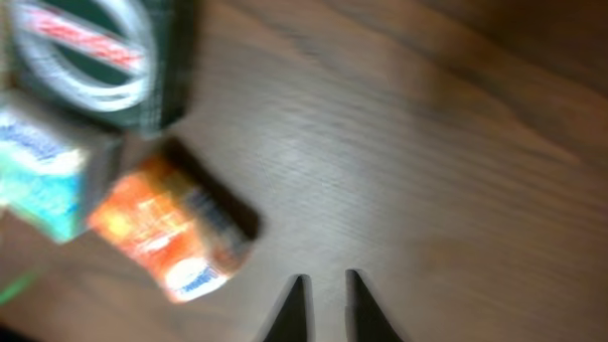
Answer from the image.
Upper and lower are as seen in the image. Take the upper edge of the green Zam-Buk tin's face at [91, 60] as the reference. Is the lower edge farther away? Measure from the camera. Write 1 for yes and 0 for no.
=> 1
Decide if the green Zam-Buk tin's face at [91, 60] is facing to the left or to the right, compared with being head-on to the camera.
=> Left.
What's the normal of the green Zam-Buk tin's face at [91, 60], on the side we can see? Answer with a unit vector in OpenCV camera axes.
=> (-0.27, 0.48, -0.84)
